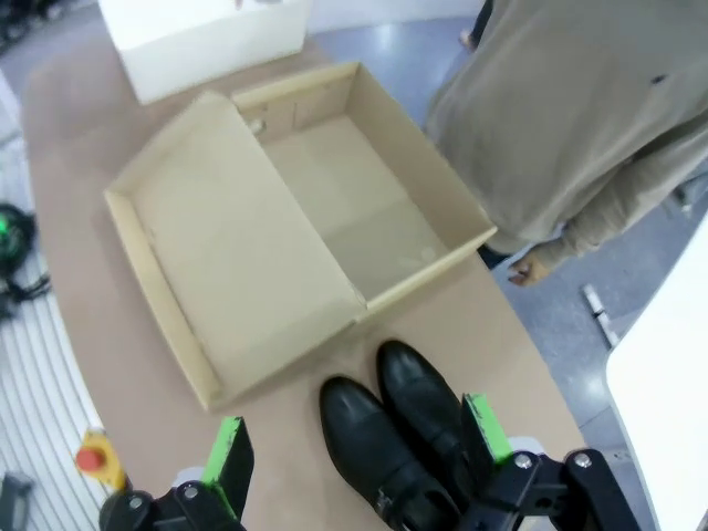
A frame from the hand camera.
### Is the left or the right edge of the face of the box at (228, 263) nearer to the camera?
the right edge

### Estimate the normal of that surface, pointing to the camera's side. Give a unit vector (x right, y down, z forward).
[-0.31, -0.03, -0.95]

